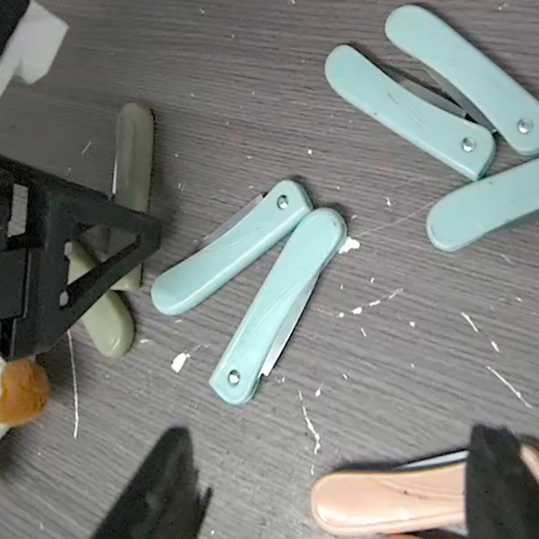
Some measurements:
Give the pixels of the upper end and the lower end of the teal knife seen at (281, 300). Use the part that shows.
(332, 209) and (224, 400)
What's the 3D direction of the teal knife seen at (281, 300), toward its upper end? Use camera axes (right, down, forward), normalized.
x=0.50, y=-0.83, z=-0.25
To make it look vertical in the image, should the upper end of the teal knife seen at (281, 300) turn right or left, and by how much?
turn it 29 degrees left
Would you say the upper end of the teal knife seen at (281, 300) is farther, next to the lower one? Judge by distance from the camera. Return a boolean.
false
